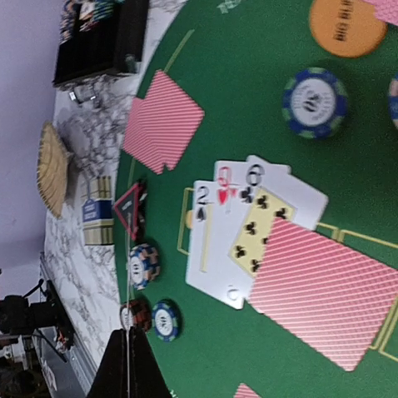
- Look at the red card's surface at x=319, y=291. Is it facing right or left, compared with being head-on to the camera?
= left
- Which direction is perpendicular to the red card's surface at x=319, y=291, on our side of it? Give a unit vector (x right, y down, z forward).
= [-0.73, 0.01, -0.68]
